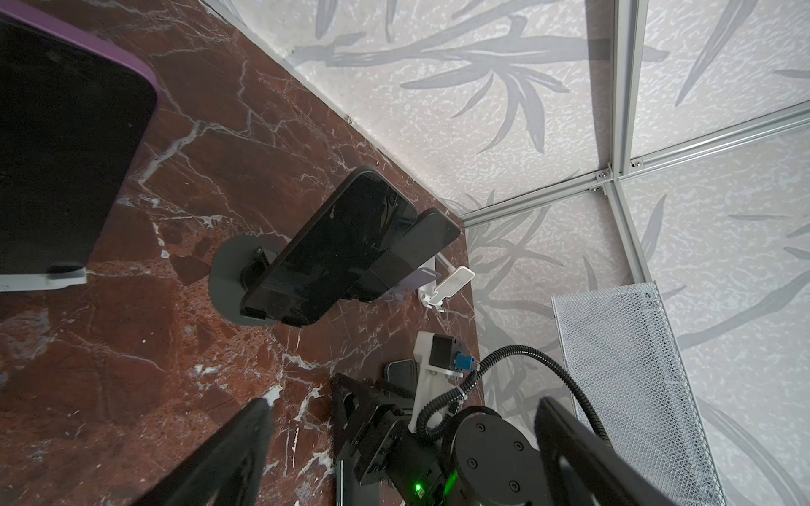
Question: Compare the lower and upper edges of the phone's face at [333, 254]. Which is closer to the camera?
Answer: Upper.

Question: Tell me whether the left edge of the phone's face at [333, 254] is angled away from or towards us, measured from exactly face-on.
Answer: Towards.

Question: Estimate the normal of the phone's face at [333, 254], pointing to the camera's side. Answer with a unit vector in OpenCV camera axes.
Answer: (0.44, 0.67, -0.59)

